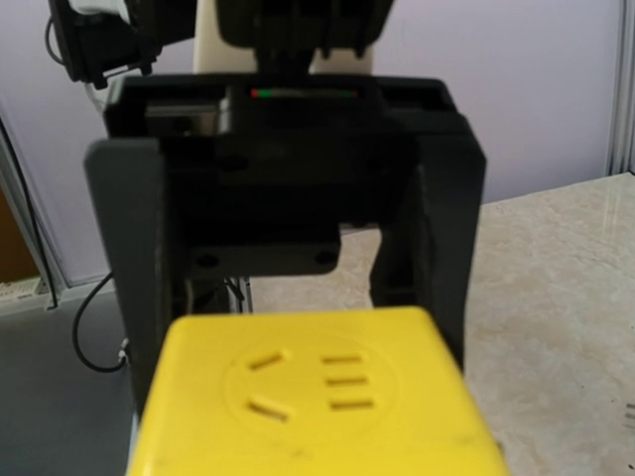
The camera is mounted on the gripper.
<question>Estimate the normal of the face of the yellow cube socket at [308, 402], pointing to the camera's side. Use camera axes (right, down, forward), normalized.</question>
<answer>(0.02, -0.91, -0.42)</answer>
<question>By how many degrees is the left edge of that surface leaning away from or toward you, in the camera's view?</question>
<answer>1° toward</answer>
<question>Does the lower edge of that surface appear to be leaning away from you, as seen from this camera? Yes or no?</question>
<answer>no</answer>
